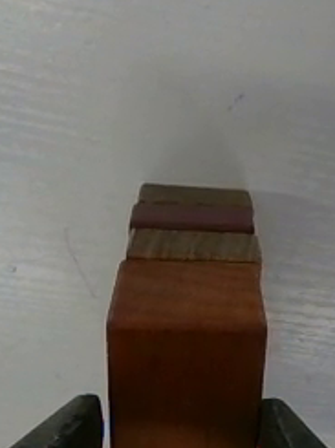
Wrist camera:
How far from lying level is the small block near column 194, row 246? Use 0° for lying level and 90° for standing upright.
2 degrees
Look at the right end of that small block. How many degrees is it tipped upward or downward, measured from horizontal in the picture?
down by 2 degrees
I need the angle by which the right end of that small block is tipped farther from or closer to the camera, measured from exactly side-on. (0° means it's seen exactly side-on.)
closer by 1 degree
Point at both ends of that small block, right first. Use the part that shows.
column 261, row 248 and column 127, row 244
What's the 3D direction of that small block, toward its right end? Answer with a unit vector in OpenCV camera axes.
[1.00, 0.03, -0.06]
